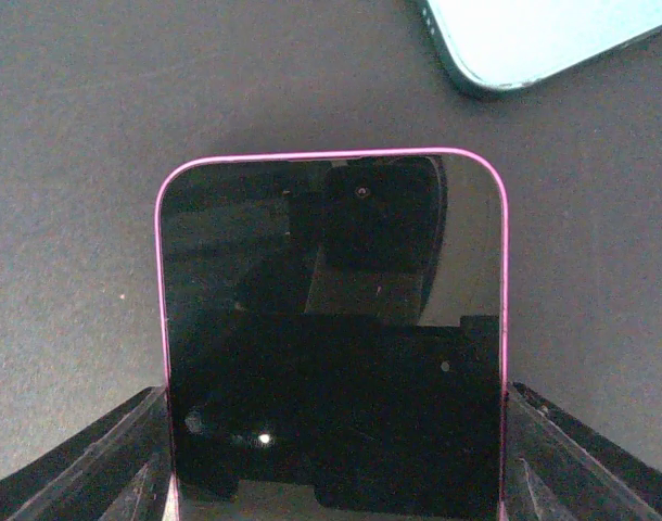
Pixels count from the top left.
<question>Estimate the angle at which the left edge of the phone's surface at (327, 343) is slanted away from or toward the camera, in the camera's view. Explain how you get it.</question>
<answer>Normal (right, down, forward): [-0.07, 0.03, -1.00]
Result: 5° away</answer>
